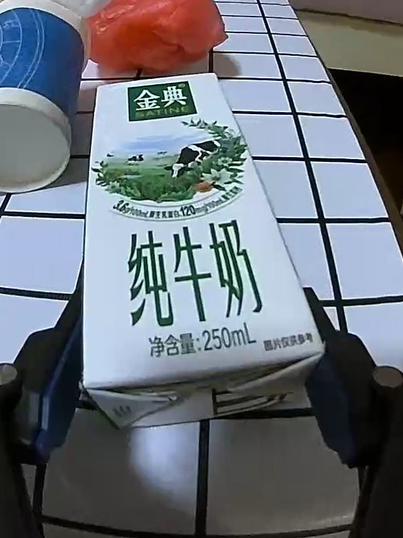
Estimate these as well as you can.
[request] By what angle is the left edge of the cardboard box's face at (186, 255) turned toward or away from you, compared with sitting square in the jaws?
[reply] 1 degree away from me
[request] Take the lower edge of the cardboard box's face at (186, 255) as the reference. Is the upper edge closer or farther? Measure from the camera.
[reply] farther
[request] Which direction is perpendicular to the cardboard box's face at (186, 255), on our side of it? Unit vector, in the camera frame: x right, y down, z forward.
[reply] [0.00, -0.59, -0.81]
